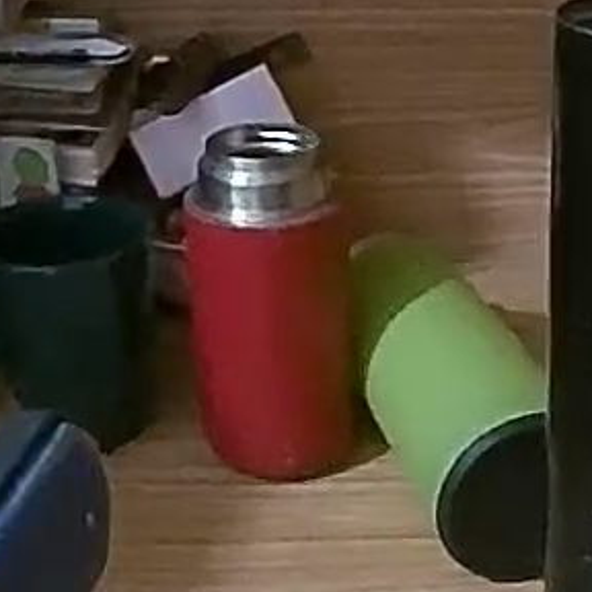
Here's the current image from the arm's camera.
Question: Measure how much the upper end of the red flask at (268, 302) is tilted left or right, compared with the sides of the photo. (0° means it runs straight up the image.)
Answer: left by 6°

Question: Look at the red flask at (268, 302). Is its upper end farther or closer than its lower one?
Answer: closer

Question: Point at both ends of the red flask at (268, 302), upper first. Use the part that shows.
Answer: (252, 123) and (288, 481)

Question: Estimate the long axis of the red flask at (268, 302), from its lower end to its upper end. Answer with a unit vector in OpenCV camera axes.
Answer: x=-0.08, y=-0.92, z=-0.38

